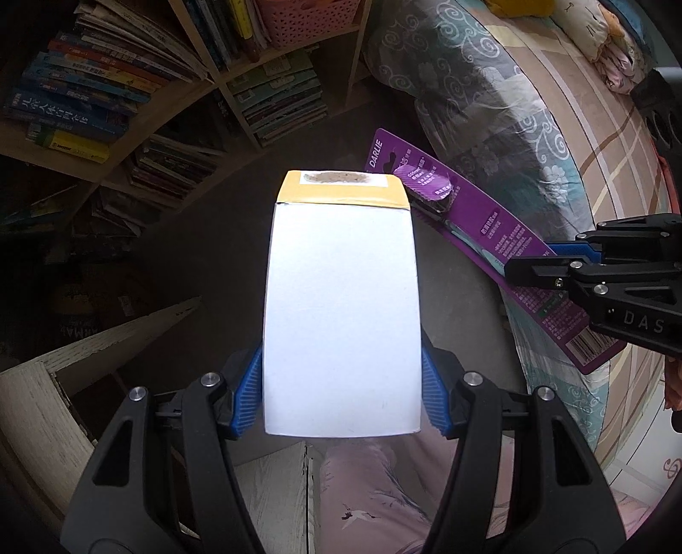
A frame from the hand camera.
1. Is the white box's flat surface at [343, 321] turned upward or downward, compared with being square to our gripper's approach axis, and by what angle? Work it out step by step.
Normal (right, down, forward): x=0.05, y=-0.27, z=-0.96
Fingers: x=-0.01, y=-0.30, z=0.96
Result: 33° upward
